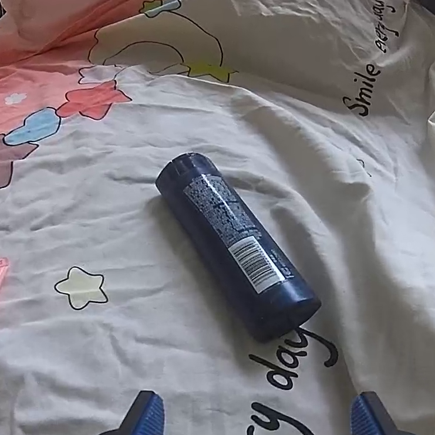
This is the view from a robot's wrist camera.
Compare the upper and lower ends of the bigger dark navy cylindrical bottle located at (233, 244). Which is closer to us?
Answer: the lower end
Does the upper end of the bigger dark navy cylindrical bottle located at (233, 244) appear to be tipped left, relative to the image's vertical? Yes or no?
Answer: yes
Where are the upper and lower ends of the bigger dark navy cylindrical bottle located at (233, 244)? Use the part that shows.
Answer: (173, 159) and (292, 330)
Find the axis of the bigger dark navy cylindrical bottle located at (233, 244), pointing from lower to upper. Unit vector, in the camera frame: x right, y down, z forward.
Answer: x=-0.45, y=-0.65, z=0.61
